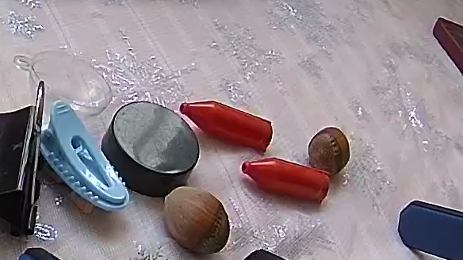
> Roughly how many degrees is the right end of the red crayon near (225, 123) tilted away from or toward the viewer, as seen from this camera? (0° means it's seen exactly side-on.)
30 degrees away
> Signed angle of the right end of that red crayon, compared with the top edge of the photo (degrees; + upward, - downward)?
-20
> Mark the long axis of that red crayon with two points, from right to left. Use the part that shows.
(270, 139) and (180, 106)
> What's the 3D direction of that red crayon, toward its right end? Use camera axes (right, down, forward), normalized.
(0.82, 0.27, 0.51)
